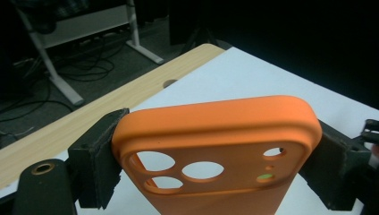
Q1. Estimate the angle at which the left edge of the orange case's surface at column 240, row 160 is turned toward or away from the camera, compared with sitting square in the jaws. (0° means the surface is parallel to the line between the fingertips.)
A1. away from the camera by 1 deg

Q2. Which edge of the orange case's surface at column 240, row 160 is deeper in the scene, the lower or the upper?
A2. the lower edge

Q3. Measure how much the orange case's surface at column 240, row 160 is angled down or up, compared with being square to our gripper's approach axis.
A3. down by 26 deg

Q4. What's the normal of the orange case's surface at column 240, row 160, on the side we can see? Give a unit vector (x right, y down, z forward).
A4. [-0.02, 0.69, -0.73]

